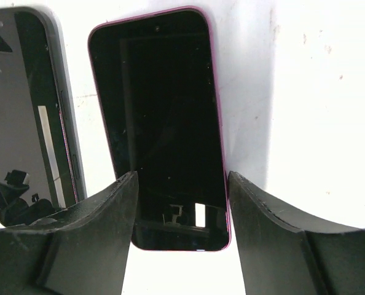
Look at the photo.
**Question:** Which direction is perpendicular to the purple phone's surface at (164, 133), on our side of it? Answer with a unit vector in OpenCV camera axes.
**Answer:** x=-0.13, y=0.28, z=-0.95

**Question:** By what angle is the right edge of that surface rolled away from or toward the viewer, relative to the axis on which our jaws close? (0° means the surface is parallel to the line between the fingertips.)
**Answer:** toward by 7 degrees

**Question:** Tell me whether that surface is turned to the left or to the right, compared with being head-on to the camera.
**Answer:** left

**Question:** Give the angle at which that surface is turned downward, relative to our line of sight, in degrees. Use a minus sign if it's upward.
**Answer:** 13

